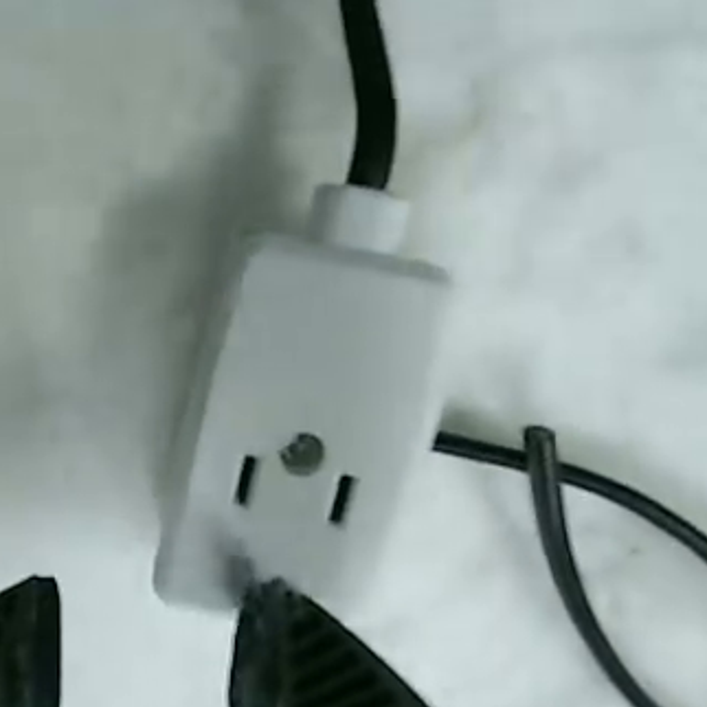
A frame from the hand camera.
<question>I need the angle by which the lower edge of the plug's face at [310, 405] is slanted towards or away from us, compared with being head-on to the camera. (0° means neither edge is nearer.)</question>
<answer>12° away</answer>
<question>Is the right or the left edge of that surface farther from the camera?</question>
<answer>Right</answer>
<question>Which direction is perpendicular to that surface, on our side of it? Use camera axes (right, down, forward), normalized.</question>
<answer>[0.20, 0.15, -0.97]</answer>
